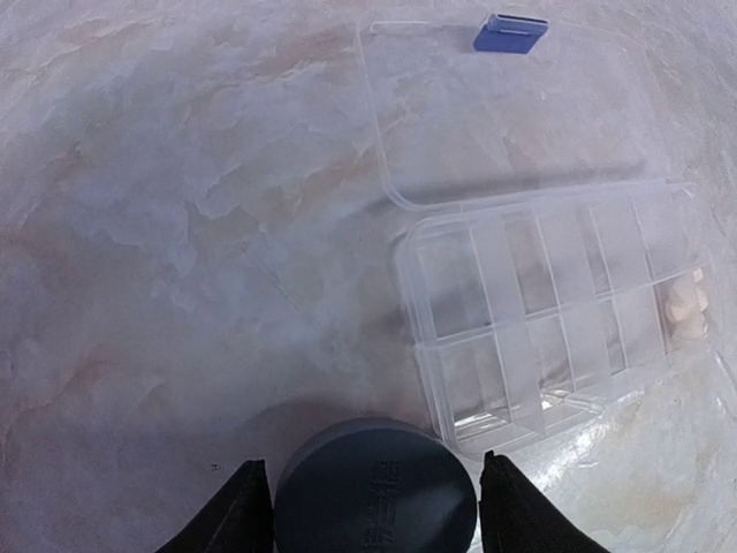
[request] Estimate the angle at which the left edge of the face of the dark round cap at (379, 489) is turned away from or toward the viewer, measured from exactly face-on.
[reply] toward the viewer by 7°
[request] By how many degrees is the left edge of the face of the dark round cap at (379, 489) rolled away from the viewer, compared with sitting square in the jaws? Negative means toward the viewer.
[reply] -6
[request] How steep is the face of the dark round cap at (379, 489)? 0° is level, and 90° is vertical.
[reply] 5°
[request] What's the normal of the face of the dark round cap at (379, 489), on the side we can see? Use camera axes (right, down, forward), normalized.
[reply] (0.10, -0.29, -0.95)
